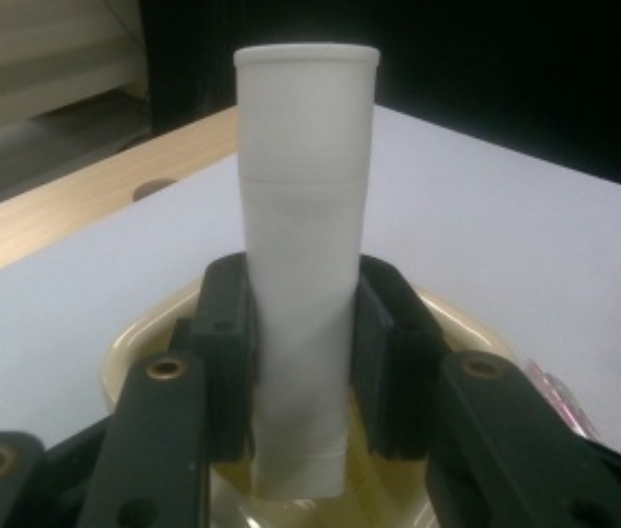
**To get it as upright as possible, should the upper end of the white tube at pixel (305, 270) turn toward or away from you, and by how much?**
Turn it toward me by 24°.

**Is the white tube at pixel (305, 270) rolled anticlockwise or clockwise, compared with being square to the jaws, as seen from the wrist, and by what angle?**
0°.

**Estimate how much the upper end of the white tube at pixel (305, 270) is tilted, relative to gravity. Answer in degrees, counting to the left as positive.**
7

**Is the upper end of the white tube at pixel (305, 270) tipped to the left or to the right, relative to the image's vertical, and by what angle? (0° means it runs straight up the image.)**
Right by 2°.

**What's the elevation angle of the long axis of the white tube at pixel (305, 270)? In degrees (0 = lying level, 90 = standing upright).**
65°.

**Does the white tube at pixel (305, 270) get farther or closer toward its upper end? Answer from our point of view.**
Closer.

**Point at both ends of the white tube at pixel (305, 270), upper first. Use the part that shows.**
(311, 43) and (297, 500)

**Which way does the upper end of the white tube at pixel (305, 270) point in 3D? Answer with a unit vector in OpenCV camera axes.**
(0.03, -0.96, -0.28)

